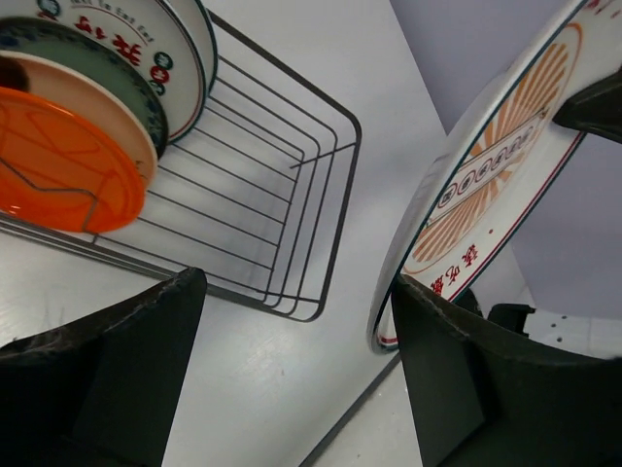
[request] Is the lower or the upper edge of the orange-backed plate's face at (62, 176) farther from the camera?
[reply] the lower edge
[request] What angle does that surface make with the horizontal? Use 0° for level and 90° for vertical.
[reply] 57 degrees
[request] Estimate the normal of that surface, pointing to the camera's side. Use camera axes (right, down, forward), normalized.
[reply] (0.18, 0.71, -0.68)
